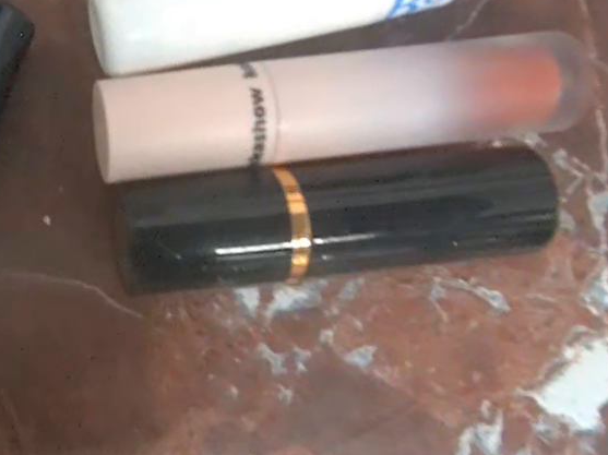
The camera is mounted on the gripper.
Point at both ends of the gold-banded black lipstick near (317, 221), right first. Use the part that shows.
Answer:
(558, 189) and (118, 247)
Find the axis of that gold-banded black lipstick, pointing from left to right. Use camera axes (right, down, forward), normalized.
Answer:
x=0.92, y=-0.13, z=0.38
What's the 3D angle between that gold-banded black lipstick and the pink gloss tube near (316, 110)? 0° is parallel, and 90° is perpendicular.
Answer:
2°
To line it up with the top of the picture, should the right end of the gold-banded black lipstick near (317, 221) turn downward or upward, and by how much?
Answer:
Turn it 7° down
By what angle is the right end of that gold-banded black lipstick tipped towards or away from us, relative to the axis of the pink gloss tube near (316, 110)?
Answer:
2° towards
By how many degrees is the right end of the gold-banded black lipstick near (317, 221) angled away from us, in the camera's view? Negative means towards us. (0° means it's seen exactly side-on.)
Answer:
25
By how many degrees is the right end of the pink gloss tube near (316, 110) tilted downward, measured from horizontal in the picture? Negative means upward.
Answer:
-7
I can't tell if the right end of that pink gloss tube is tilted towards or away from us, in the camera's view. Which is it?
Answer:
Away
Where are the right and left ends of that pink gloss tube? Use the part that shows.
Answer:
(592, 76) and (94, 138)
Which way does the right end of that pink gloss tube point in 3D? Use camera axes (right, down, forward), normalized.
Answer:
x=0.90, y=-0.14, z=0.40
